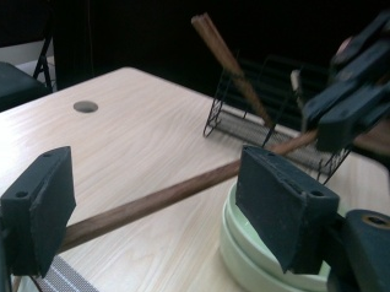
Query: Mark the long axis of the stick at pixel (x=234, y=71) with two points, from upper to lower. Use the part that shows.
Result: (x=196, y=14) and (x=271, y=127)
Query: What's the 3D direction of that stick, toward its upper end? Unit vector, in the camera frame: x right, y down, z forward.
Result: [-0.54, -0.62, -0.57]
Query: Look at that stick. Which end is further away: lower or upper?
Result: Lower
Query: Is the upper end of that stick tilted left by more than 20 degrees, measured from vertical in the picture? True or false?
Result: True
